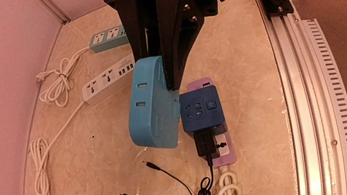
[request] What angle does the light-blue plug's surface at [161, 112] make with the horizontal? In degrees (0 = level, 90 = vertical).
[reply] 88°
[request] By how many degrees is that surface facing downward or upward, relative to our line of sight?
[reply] upward by 5°
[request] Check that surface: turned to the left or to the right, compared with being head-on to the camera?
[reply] to the right
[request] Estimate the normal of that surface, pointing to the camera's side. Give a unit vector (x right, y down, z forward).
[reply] (0.92, -0.06, -0.38)
